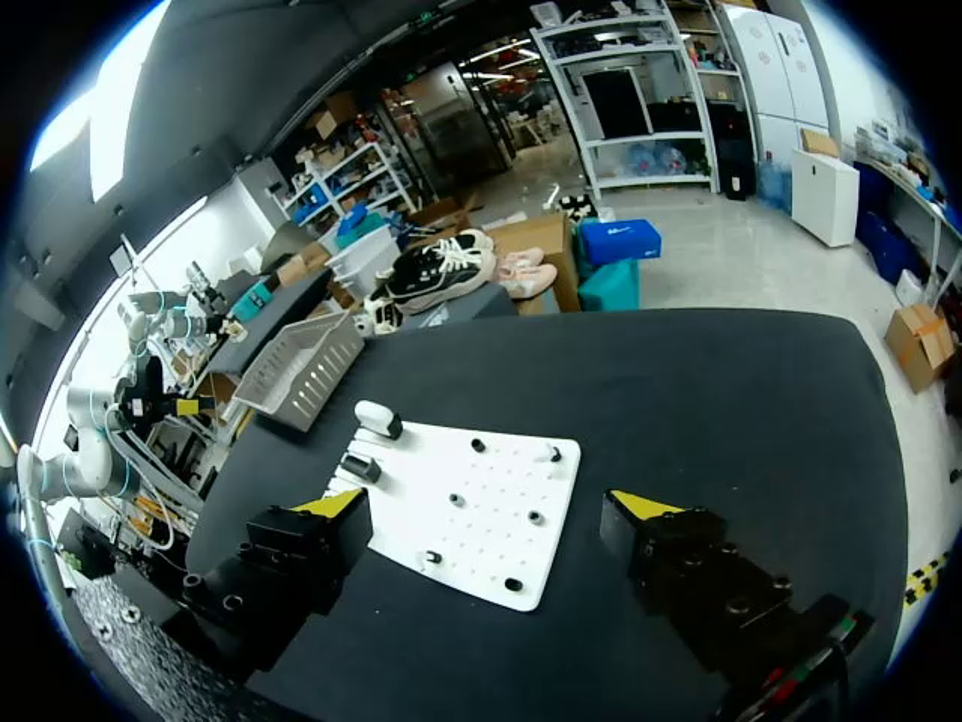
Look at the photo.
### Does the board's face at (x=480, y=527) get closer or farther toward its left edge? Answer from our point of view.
farther

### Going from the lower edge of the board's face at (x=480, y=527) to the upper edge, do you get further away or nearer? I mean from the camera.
further away

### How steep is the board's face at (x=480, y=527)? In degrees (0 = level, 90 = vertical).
0 degrees

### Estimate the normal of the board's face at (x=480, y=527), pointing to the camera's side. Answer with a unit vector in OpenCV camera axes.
(-0.40, -0.67, -0.63)

